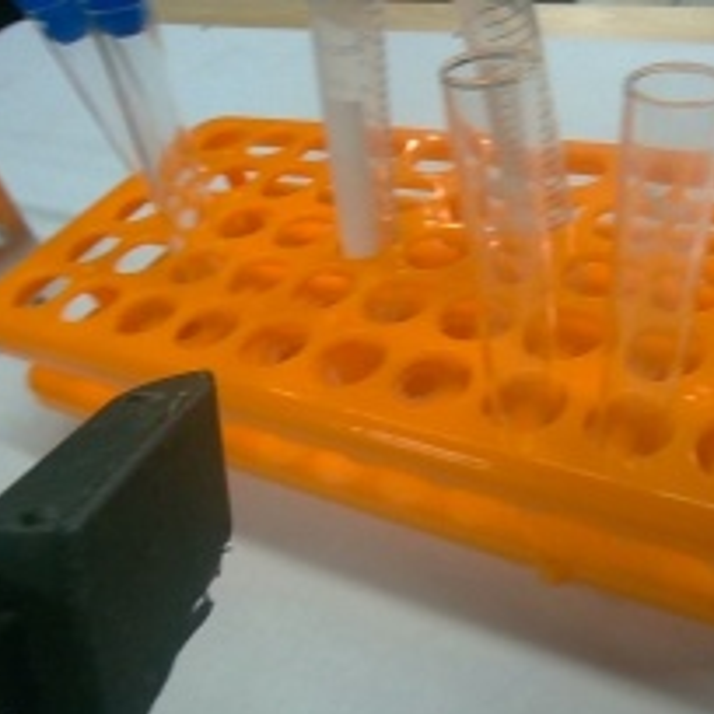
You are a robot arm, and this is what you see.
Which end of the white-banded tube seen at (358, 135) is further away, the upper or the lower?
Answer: lower
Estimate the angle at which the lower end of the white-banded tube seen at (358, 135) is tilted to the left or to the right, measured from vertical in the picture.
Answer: 5 deg right
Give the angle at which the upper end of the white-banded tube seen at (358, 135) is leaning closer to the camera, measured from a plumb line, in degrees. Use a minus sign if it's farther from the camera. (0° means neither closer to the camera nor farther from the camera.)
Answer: 2
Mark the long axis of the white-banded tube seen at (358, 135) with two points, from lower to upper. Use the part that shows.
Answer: (369, 257) and (345, 0)
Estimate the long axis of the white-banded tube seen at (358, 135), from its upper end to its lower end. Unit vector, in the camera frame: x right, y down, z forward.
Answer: (0.08, 0.74, 0.67)
